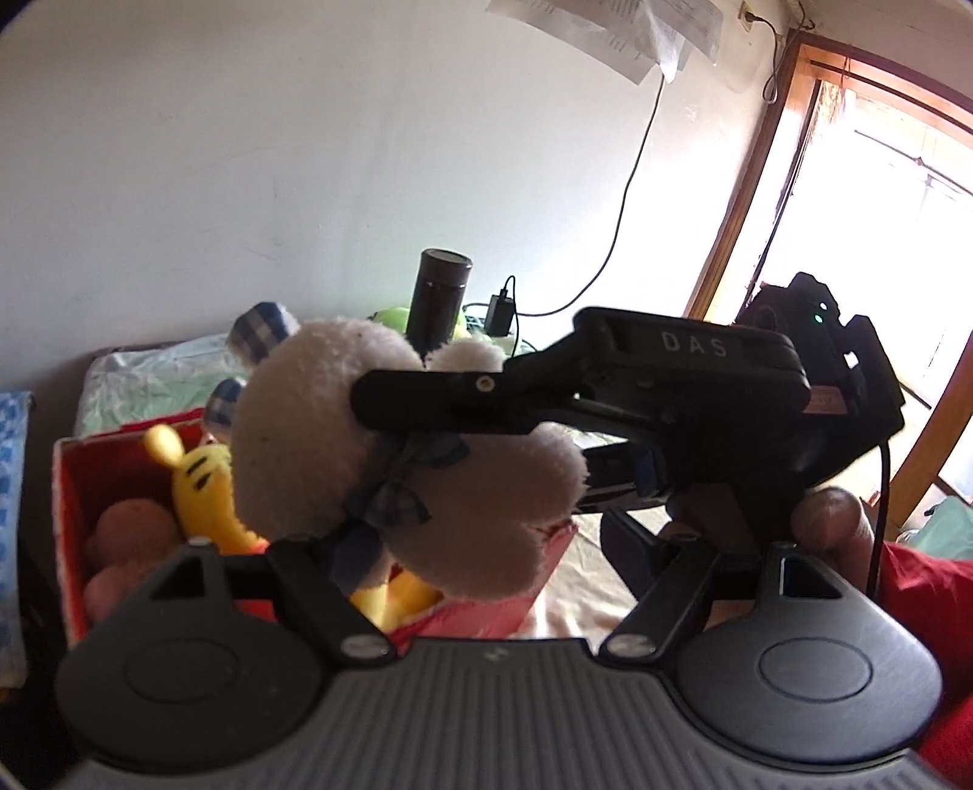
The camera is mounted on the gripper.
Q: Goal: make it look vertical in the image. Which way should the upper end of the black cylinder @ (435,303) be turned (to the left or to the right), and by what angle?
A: Turn it 15° left
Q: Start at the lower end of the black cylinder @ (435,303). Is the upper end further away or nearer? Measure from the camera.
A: Nearer
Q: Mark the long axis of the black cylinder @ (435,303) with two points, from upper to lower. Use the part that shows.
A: (449,251) and (422,356)
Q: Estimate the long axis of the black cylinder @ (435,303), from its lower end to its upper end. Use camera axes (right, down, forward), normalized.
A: [0.28, -0.84, -0.47]
